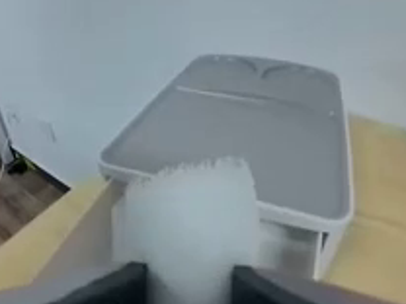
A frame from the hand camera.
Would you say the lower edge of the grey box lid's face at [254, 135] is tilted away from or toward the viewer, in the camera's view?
Toward
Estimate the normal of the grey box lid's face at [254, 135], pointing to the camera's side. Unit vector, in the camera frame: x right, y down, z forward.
[-0.03, -0.75, -0.66]
